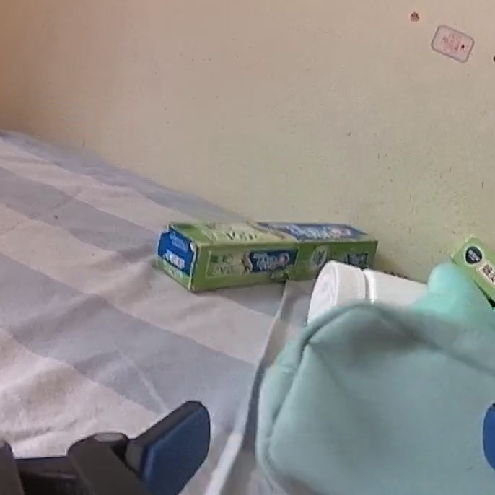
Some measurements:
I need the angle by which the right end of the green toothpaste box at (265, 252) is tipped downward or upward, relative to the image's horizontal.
upward by 6 degrees
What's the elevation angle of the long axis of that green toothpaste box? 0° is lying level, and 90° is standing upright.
1 degree
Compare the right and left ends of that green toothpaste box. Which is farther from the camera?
the right end
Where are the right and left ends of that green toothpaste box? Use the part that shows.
(376, 240) and (154, 264)
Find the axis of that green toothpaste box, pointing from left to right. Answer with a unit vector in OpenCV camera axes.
(0.73, -0.07, 0.68)
